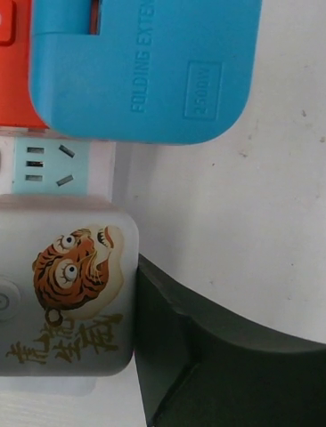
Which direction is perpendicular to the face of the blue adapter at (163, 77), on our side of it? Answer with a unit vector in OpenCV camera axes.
x=0.27, y=0.13, z=-0.95
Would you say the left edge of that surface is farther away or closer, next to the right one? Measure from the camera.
closer
